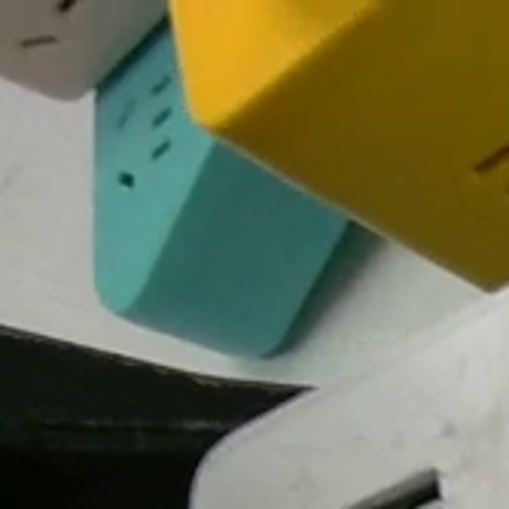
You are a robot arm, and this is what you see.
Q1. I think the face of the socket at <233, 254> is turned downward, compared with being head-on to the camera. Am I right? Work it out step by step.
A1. Normal (right, down, forward): x=0.18, y=0.50, z=-0.85
Result: yes

